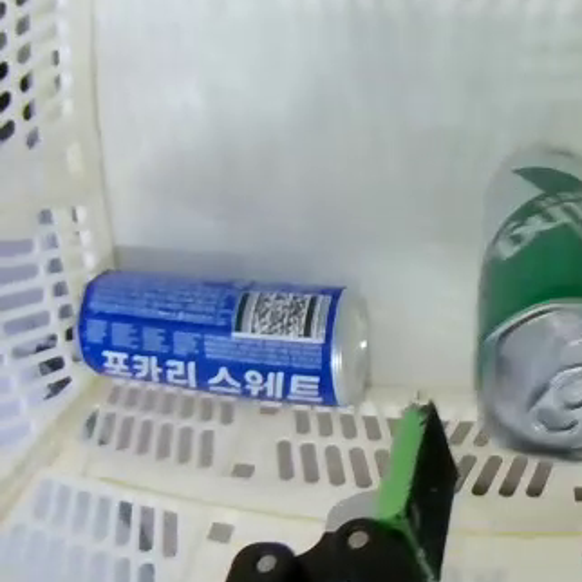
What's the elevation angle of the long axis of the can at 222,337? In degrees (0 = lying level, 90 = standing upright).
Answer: 0°
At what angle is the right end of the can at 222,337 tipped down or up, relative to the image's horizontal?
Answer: 7° down
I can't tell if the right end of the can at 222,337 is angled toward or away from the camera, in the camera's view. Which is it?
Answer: toward the camera
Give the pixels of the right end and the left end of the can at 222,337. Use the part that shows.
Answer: 368,351 and 78,317
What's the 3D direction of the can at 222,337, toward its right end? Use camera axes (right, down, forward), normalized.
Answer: [0.95, 0.07, -0.31]
